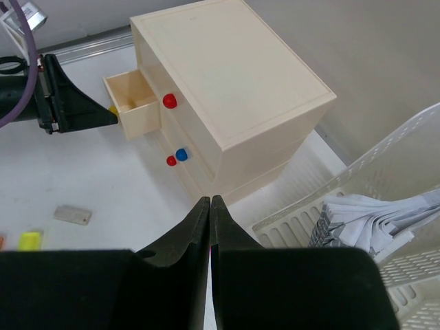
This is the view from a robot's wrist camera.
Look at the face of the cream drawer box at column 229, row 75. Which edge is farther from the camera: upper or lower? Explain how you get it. Normal (right, down, forward): [0.13, -0.47, -0.87]
Result: Upper.
